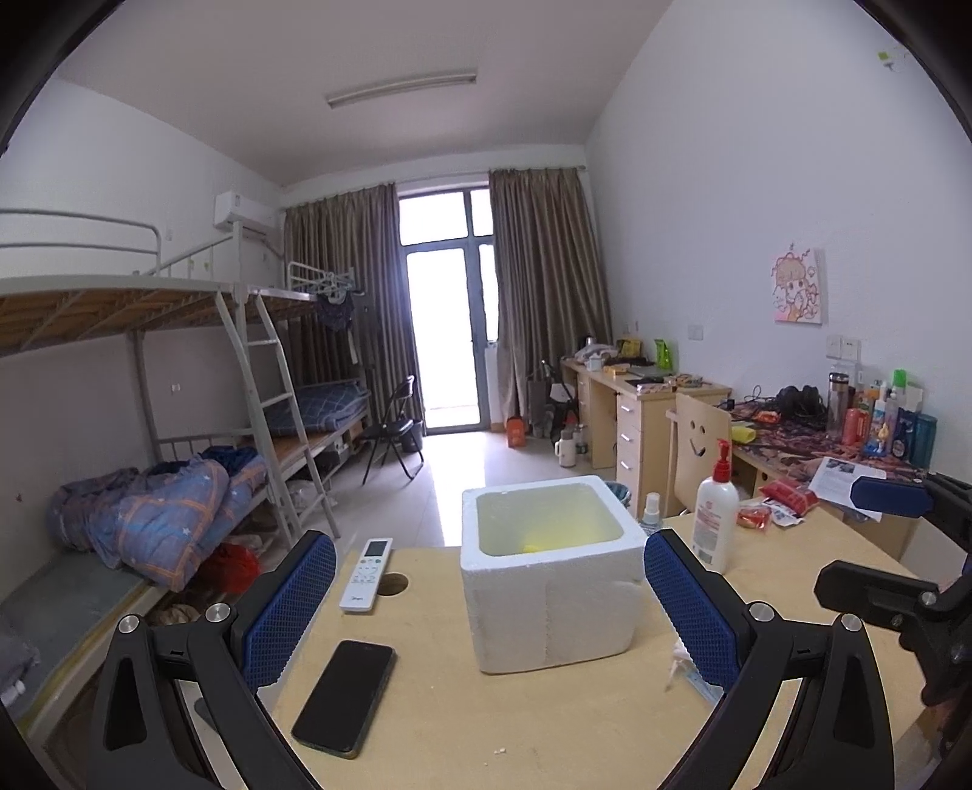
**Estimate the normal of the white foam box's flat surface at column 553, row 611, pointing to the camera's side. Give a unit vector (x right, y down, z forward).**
(0.06, 0.19, -0.98)

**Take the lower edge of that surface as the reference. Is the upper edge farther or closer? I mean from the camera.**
Closer

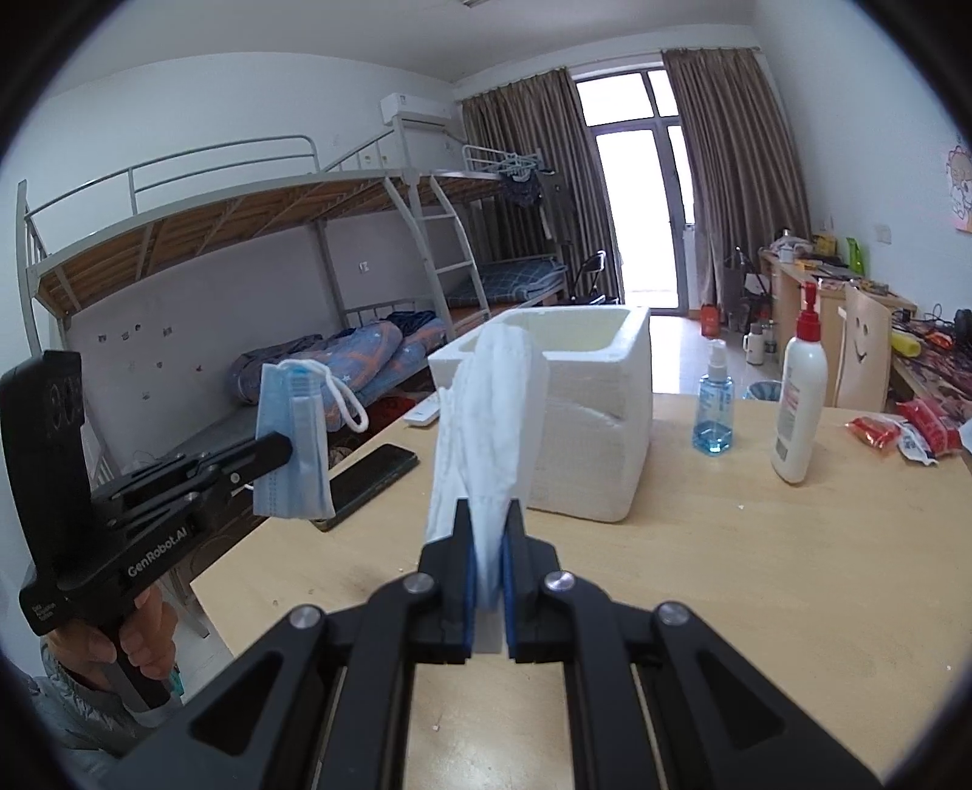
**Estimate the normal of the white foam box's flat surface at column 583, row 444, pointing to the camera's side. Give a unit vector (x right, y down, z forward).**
(-0.46, 0.46, -0.76)

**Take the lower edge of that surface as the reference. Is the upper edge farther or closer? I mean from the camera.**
Closer

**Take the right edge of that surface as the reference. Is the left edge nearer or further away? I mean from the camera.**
Further away

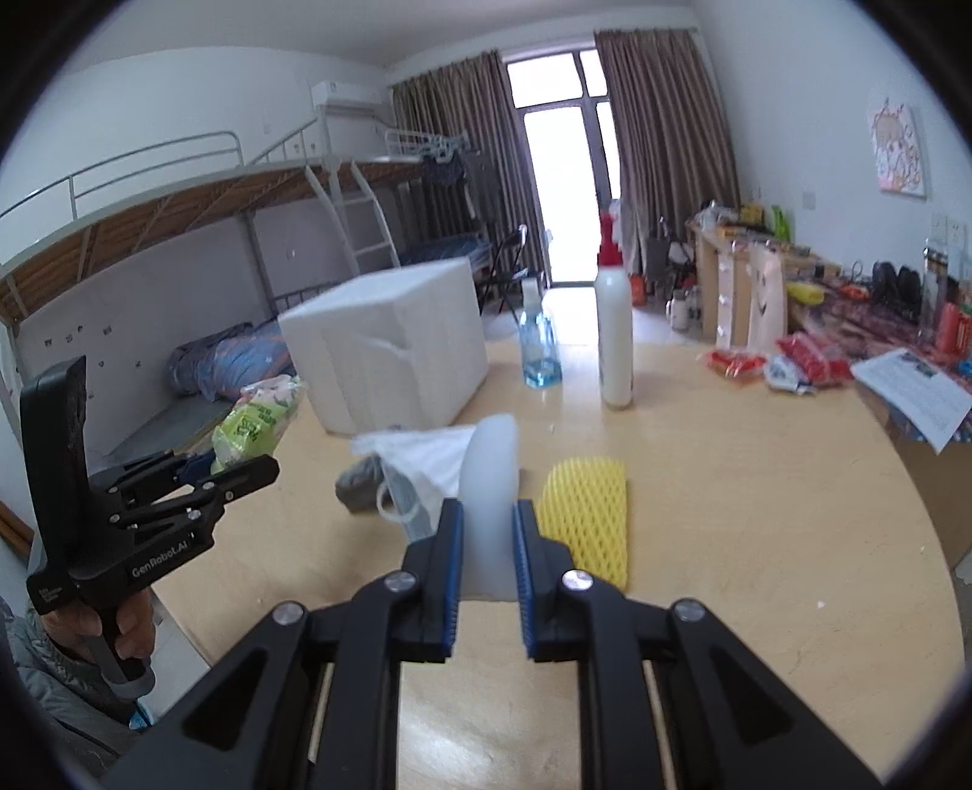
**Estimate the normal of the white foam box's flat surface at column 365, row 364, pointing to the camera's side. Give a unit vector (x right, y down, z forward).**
(-0.33, 0.51, -0.79)

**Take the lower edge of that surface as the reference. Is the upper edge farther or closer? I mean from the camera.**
Closer

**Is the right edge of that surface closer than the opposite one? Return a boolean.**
True

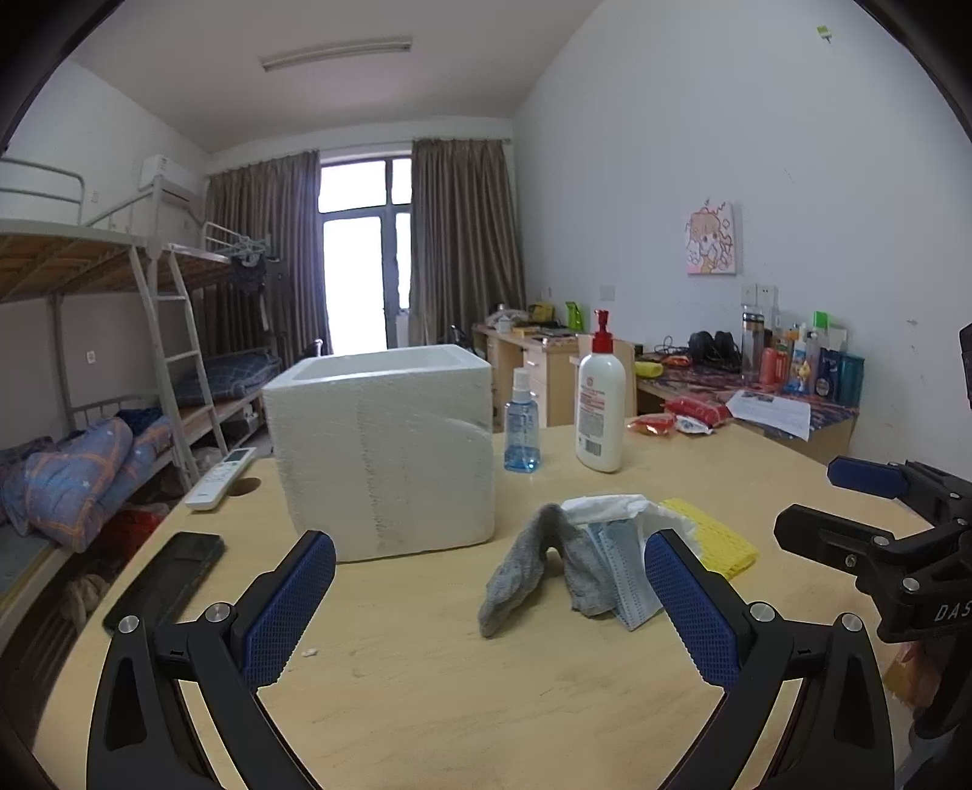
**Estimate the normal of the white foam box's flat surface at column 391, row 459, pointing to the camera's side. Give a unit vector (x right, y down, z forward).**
(0.26, 0.24, -0.94)

